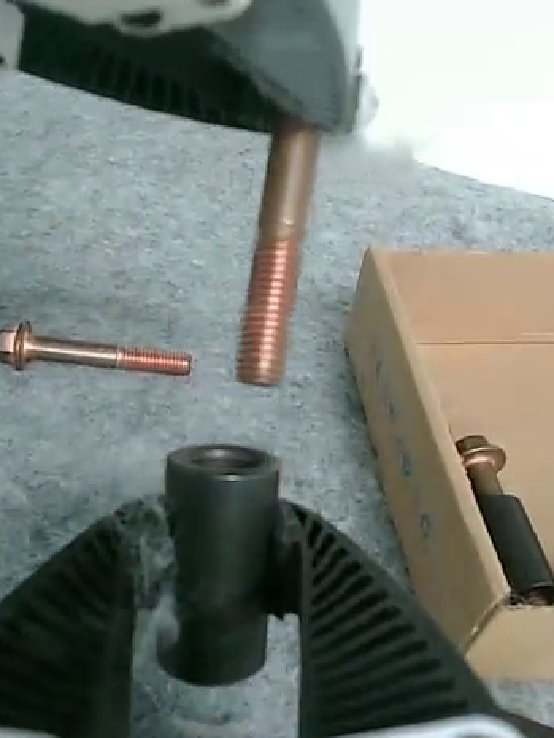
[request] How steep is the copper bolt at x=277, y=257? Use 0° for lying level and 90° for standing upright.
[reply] 45 deg
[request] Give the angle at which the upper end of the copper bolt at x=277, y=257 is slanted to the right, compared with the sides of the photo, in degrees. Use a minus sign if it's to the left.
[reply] 9
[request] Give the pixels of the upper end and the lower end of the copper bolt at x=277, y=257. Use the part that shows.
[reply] x=299, y=120 and x=257, y=385
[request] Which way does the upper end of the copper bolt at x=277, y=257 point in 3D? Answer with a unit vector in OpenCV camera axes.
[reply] [0.15, -0.99, 0.06]
